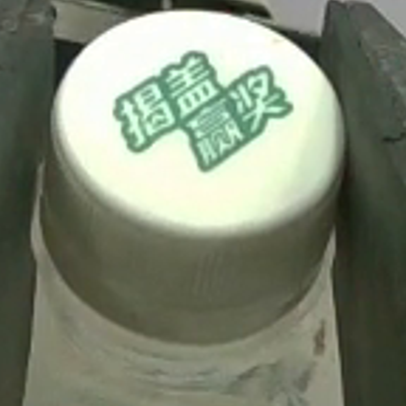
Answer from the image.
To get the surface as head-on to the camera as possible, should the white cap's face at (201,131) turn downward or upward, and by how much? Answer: turn it 33° downward
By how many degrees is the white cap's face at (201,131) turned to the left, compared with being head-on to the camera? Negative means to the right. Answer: -4
